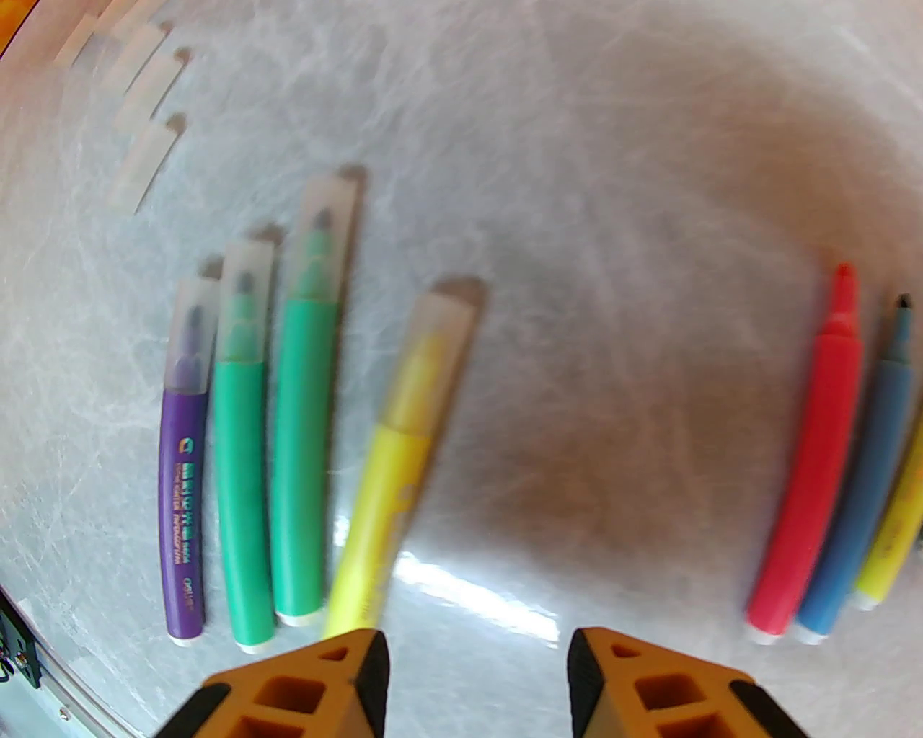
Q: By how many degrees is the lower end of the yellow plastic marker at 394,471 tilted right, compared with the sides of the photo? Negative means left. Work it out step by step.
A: Ends: lower 344,643; upper 450,296
Result: -17
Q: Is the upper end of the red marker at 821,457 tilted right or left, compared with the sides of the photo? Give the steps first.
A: Ends: upper 845,262; lower 758,642
Result: right
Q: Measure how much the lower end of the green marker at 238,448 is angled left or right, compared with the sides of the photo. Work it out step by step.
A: Ends: lower 256,653; upper 252,241
Result: 1° right
